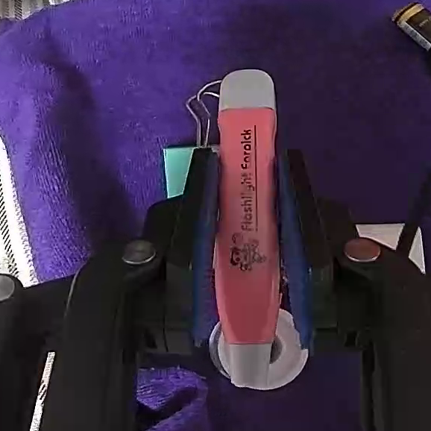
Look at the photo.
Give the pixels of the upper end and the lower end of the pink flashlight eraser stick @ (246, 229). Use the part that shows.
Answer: (246, 69) and (246, 386)
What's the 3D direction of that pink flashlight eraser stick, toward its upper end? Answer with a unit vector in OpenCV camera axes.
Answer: (0.02, -0.99, 0.11)
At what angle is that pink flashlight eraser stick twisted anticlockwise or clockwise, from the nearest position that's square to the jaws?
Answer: 0°
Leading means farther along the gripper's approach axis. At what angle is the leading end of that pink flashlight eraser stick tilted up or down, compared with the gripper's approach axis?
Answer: up by 47°
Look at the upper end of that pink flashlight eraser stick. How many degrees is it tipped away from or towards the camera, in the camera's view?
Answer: away by 5°
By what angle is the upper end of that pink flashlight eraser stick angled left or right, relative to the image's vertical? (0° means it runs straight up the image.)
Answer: 0°
